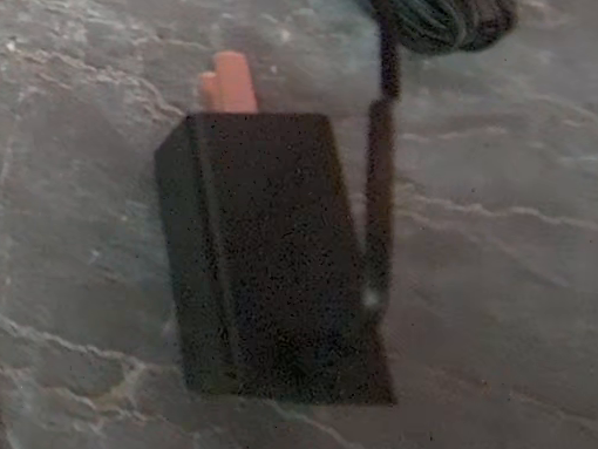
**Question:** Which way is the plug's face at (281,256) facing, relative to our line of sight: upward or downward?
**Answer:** Up.

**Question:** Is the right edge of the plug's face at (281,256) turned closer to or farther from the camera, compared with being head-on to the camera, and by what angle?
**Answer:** Farther by 20 deg.

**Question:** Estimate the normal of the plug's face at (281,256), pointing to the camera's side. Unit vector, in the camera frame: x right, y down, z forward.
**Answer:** x=0.35, y=-0.19, z=-0.92

